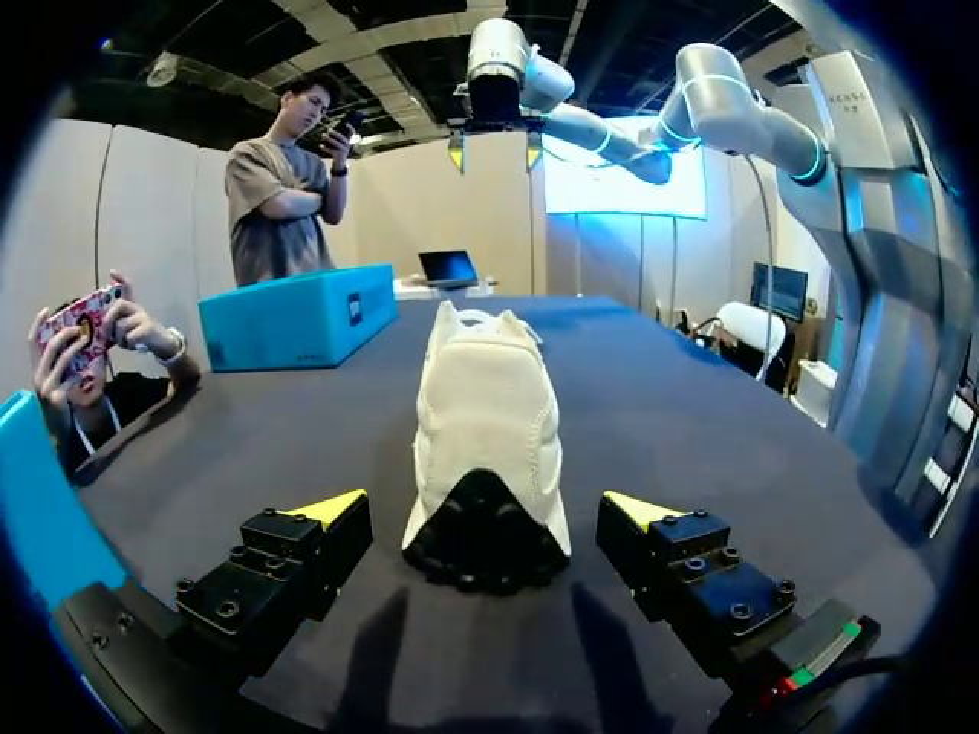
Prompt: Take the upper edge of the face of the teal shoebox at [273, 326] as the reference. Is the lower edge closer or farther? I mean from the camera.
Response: Farther

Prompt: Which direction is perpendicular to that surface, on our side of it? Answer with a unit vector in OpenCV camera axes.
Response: (0.01, 0.36, -0.93)

